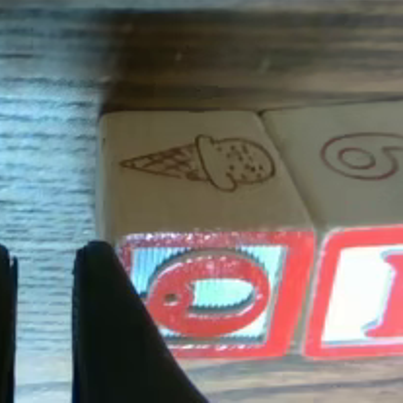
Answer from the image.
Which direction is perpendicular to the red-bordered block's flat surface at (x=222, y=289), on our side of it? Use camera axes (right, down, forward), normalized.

x=0.22, y=0.61, z=-0.76

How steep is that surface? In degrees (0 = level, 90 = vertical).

5°

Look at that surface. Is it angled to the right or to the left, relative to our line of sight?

To the right

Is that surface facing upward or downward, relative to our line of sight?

Downward

